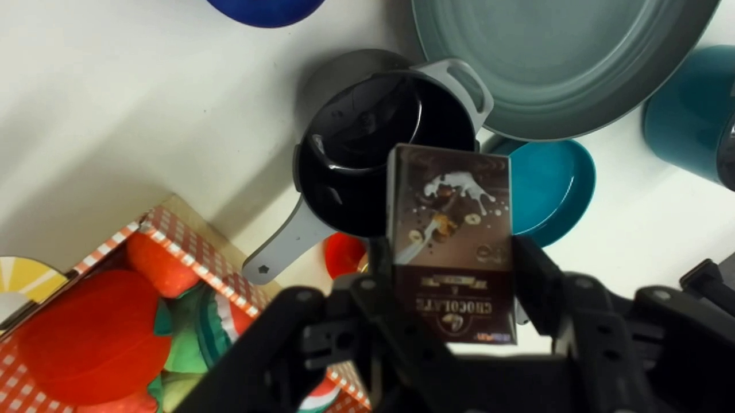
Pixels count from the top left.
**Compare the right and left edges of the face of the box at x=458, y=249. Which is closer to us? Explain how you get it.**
Normal (right, down, forward): (0.15, -0.26, -0.95)
Result: The left edge.

